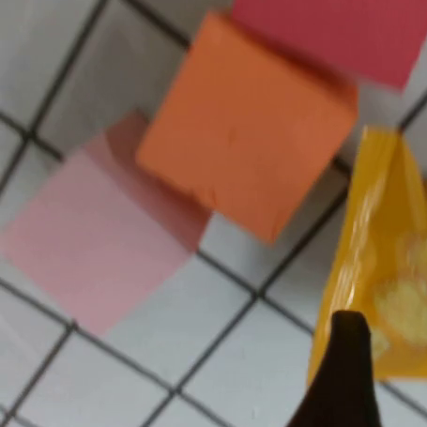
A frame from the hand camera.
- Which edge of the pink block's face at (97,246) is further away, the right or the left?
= The left edge.
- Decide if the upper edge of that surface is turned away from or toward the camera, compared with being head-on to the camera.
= Toward the camera.
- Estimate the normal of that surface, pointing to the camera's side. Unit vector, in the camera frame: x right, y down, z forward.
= [-0.20, 0.36, -0.91]
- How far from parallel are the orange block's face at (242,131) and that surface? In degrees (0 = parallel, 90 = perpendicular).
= 4°.
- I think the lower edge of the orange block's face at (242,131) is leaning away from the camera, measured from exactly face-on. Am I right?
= Yes.
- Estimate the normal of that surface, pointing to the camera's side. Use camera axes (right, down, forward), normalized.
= [-0.15, 0.32, -0.94]
